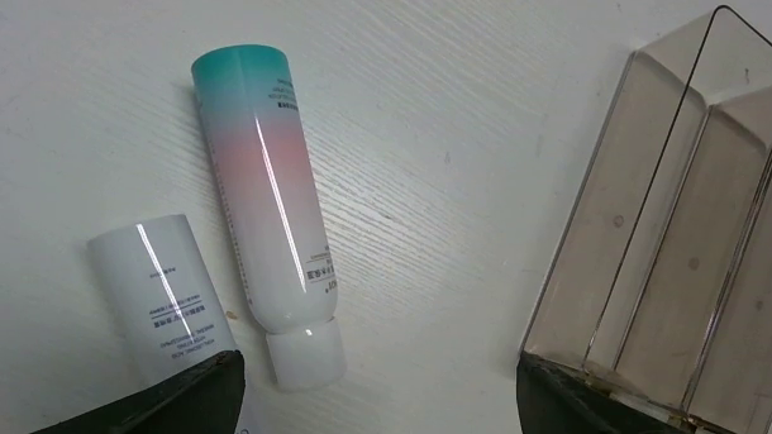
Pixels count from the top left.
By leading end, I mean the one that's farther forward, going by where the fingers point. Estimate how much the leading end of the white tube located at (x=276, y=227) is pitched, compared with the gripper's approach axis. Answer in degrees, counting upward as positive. 50
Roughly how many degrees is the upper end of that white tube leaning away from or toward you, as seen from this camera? Away from me by 1°.
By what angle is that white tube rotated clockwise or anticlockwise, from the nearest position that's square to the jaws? Anticlockwise by 16°.
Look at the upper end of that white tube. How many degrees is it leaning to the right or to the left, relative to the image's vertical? To the left by 14°.
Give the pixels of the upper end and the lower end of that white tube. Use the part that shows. (x=231, y=47) and (x=317, y=386)
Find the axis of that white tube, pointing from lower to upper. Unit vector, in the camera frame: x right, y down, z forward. (-0.21, -0.98, 0.00)
